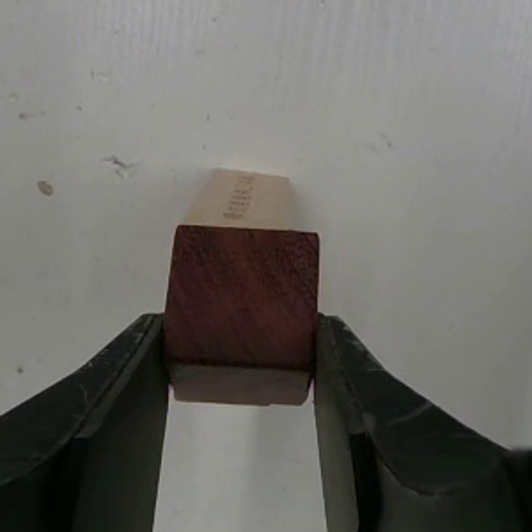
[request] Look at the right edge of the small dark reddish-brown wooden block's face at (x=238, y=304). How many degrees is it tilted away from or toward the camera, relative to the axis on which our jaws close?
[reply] away by 2°
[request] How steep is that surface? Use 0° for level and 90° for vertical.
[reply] 38°
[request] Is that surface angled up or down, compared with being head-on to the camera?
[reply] up
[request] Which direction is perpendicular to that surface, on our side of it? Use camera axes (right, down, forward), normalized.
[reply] x=0.03, y=-0.34, z=-0.94
